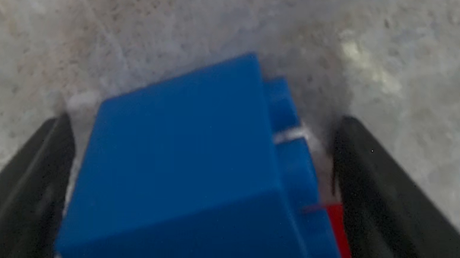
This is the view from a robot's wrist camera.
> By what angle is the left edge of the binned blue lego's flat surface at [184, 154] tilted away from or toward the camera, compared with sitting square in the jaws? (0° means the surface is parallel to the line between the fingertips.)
Away by 19 deg.
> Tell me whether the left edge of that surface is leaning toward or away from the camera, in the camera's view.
Away.
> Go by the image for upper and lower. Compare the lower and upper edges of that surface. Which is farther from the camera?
Upper.
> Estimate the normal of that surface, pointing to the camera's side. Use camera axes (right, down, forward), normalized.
[-0.30, -0.67, -0.68]
